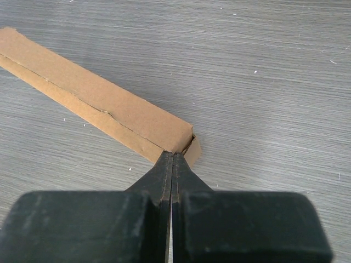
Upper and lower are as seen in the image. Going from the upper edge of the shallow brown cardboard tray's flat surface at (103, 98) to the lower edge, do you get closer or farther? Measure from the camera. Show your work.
Normal (right, down, forward): (0.08, -0.54, -0.84)
Result: closer
